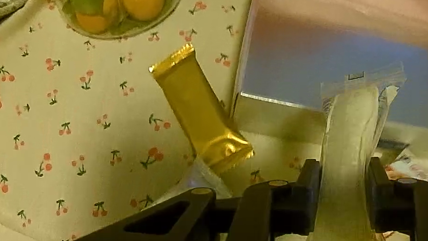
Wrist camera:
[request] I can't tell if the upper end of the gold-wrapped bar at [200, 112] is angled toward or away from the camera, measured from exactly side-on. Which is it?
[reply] Away.
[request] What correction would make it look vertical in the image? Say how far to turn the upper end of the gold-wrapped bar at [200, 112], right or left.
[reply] Turn it 29° right.
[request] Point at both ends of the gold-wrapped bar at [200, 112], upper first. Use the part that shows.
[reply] [169, 53] and [234, 169]
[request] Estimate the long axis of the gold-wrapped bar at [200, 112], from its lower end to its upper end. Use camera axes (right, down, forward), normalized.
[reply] (-0.47, -0.79, 0.39)
